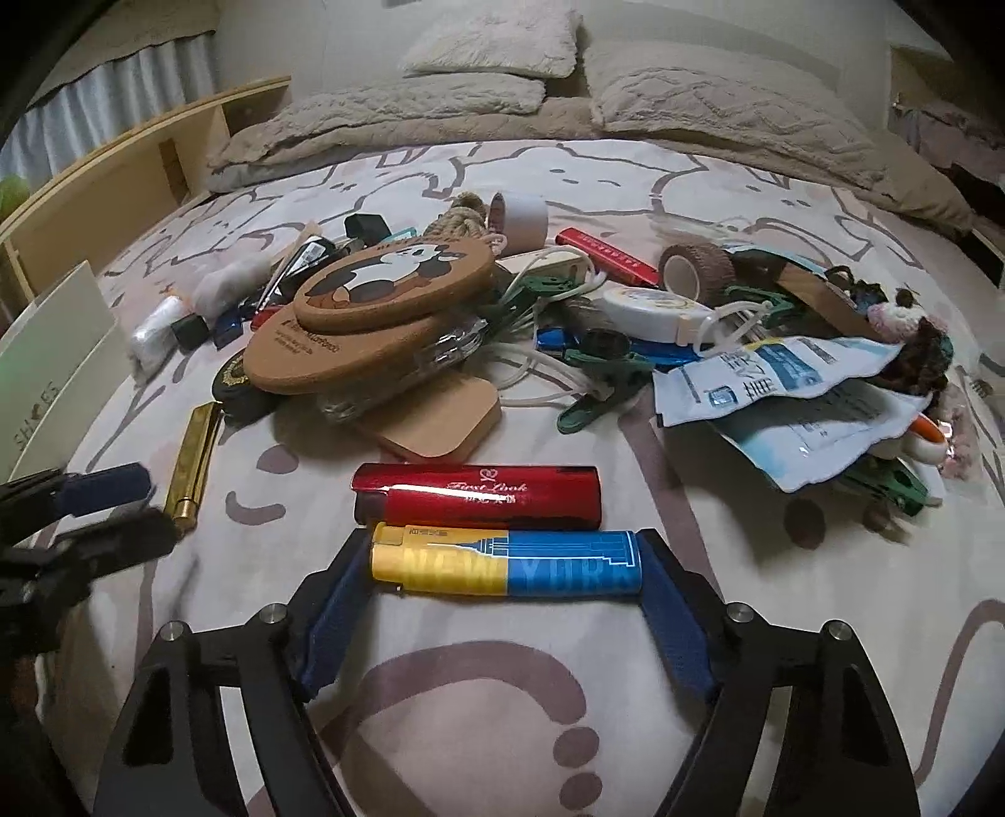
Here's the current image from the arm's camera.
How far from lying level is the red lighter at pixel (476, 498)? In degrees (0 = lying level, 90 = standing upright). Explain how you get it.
Ends: right (602, 500); left (351, 491)
Axis, left to right (right, down, forward): (1.00, 0.01, -0.07)
Up: (-0.08, -0.68, -0.72)
Result: 3°

